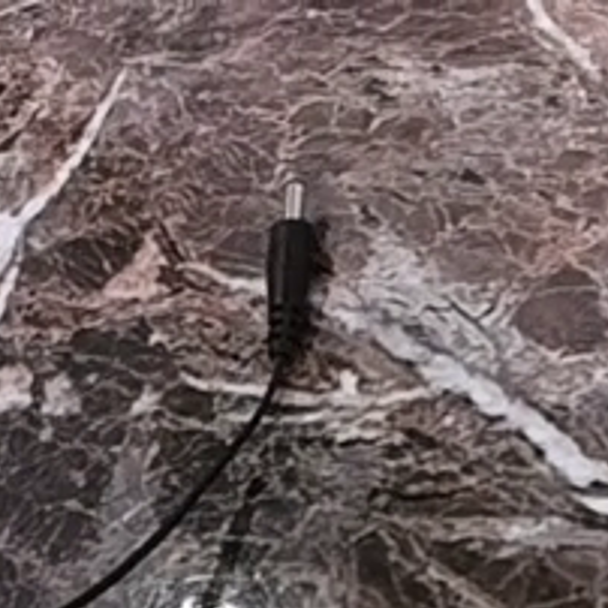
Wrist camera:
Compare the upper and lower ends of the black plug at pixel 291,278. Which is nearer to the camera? The lower end
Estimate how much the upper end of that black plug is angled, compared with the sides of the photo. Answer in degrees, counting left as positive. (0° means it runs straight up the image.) -3
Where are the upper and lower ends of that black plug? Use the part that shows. 298,182 and 286,374
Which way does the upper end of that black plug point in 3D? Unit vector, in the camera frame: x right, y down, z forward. [0.04, -0.87, 0.49]
